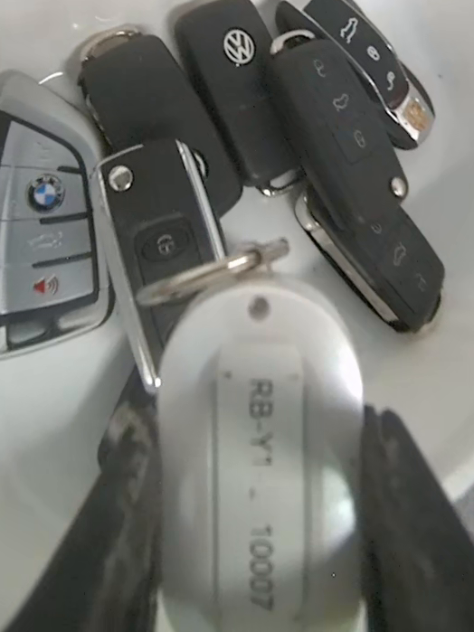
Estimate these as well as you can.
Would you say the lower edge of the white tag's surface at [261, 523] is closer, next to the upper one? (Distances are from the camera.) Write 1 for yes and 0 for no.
0
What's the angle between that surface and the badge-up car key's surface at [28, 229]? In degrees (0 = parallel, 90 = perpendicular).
27 deg.
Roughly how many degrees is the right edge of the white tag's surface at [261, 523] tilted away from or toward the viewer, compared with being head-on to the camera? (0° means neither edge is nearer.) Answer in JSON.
{"direction": "toward", "degrees": 2}
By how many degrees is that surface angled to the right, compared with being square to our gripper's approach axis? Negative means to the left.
-2
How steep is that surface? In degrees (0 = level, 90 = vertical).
27 deg.
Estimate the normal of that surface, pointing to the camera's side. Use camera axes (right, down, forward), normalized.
[-0.06, 0.24, -0.97]
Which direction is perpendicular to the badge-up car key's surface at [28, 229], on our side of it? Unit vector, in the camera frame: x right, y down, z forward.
[0.35, 0.02, -0.94]
